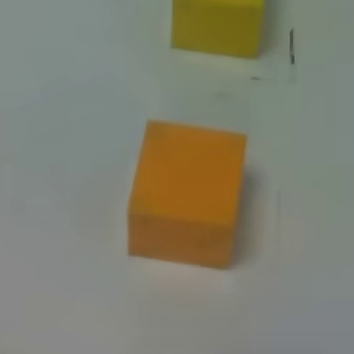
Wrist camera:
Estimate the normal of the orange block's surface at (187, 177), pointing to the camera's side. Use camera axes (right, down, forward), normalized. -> x=0.01, y=-0.44, z=-0.90
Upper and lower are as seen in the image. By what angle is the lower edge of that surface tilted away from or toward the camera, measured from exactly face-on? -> toward the camera by 26°
